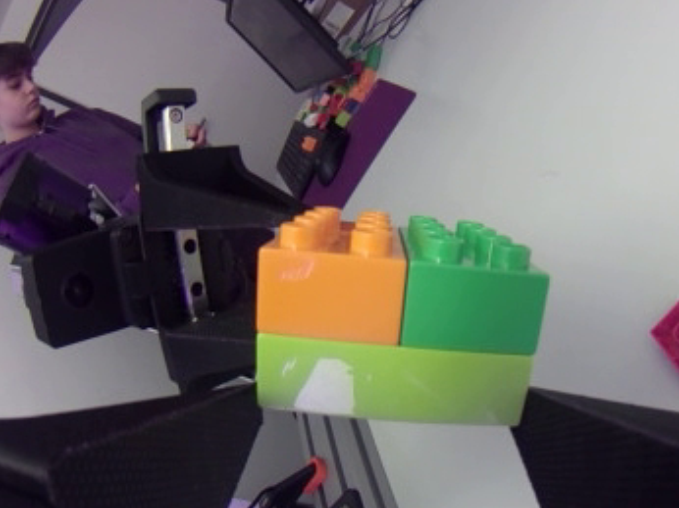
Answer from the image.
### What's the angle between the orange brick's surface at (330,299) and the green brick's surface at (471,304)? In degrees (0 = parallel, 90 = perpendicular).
1 degree

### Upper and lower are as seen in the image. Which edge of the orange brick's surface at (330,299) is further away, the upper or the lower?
the lower edge

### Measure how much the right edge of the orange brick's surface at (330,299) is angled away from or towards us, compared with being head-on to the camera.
8 degrees towards us

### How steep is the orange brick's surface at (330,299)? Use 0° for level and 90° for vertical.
65 degrees

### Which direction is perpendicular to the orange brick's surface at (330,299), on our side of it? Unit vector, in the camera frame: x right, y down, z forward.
(-0.11, 0.12, -0.99)

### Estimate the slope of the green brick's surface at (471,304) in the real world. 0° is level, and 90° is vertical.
66 degrees

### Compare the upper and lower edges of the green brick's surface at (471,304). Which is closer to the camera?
the upper edge

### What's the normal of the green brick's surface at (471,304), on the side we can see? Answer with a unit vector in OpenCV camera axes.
(-0.10, 0.12, -0.99)

